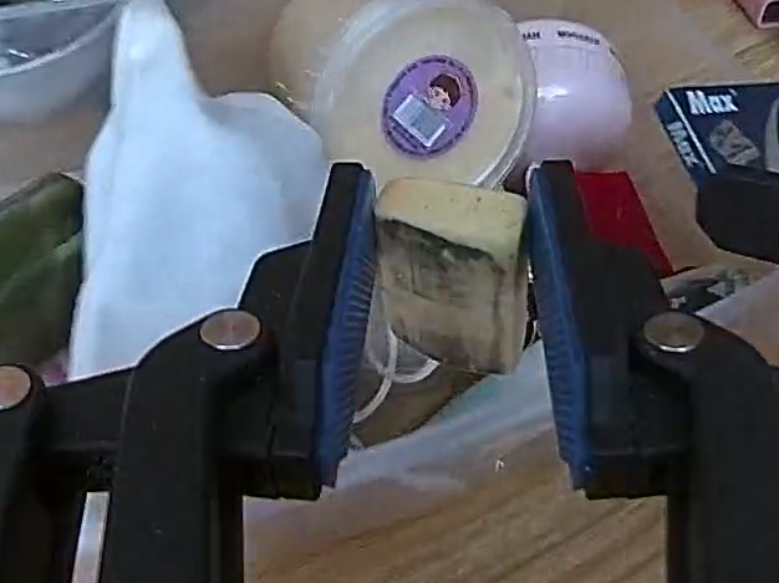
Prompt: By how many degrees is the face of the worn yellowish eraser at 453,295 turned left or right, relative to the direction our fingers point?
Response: 25 deg left.

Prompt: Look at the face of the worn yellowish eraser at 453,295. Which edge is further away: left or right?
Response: The left edge.

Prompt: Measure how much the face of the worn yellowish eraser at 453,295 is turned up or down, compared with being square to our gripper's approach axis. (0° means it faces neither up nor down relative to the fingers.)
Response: 2 deg down.

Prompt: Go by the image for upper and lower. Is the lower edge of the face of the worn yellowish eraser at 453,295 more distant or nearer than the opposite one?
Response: More distant.

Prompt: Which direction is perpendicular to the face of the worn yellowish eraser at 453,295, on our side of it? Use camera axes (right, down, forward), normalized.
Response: [-0.48, 0.57, -0.67]

